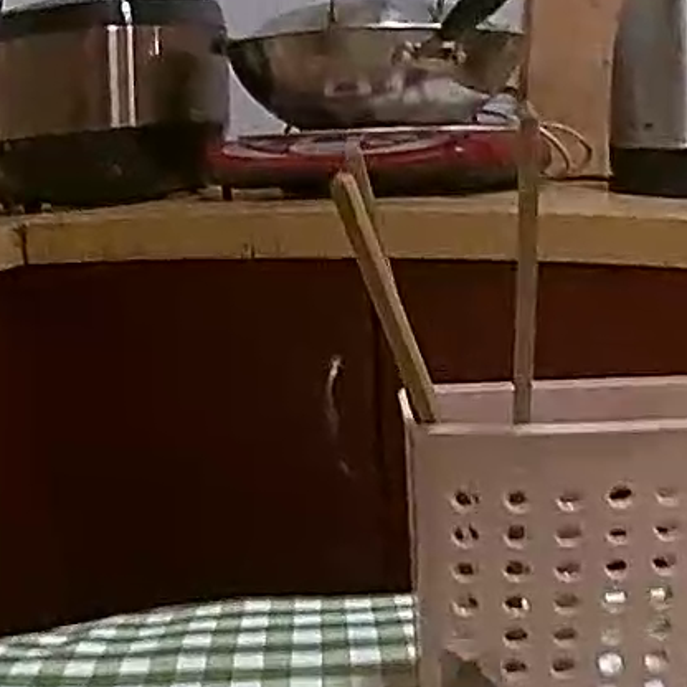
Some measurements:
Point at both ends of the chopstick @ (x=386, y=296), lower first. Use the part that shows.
(x=432, y=425) and (x=340, y=167)
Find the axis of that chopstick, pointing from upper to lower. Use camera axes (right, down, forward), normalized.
[0.33, 0.81, 0.49]
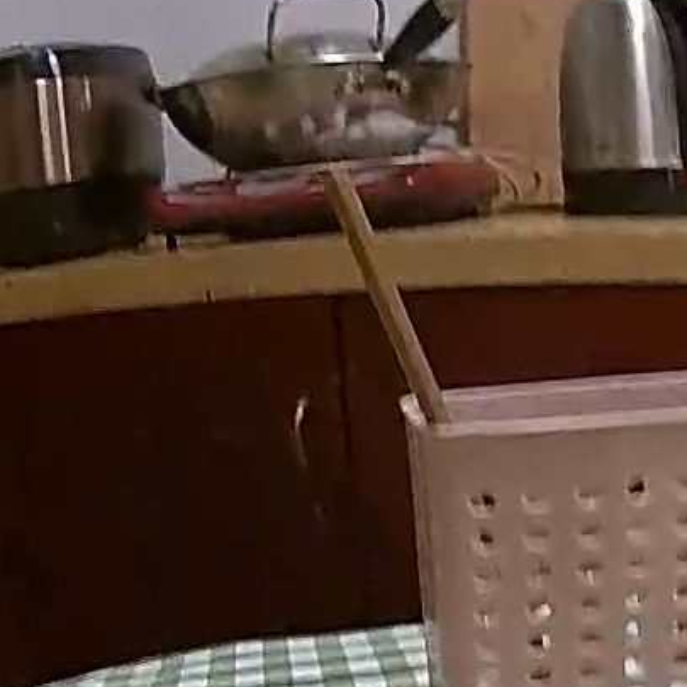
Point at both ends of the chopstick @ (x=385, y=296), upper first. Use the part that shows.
(x=328, y=166) and (x=440, y=426)
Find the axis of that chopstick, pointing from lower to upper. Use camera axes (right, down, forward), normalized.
[-0.39, -0.85, -0.37]
